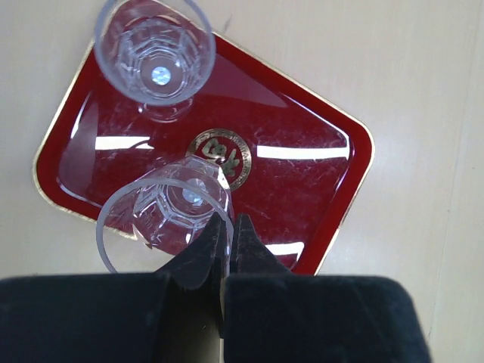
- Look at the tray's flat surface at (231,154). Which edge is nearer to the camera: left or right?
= left
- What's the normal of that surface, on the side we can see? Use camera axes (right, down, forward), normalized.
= [0.21, 0.12, -0.97]
